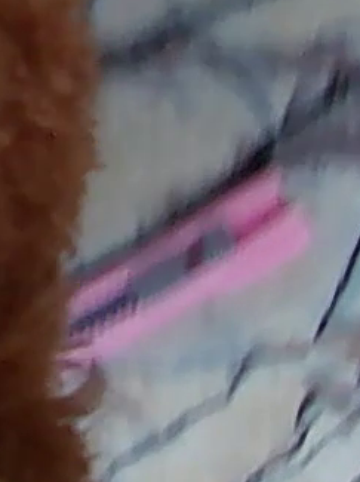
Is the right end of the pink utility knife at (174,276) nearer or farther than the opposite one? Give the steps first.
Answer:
Ends: right (293,201); left (49,343)
Axis, left to right (right, down, forward): [0.85, -0.45, 0.27]
Result: Farther.
